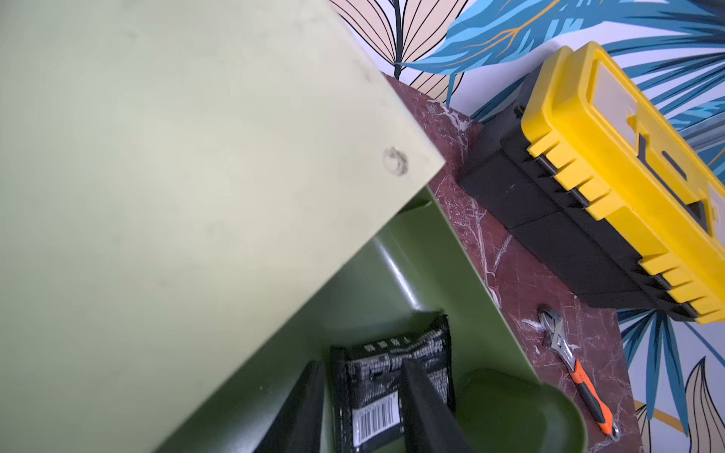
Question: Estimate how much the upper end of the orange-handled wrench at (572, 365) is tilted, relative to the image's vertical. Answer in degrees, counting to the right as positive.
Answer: -30

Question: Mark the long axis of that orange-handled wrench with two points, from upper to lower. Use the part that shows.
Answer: (539, 306) and (615, 441)

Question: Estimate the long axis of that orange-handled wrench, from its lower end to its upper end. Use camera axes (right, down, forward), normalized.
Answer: x=-0.47, y=-0.88, z=0.12

